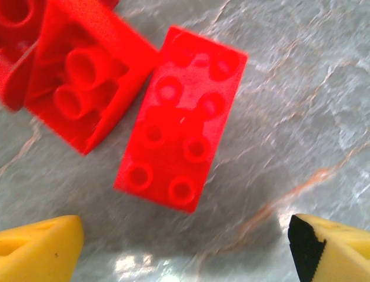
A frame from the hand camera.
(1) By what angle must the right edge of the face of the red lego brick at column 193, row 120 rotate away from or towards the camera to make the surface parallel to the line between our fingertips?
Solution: turn it 4 degrees towards the camera
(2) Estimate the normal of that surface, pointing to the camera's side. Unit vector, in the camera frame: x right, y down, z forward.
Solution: x=0.08, y=0.02, z=-1.00
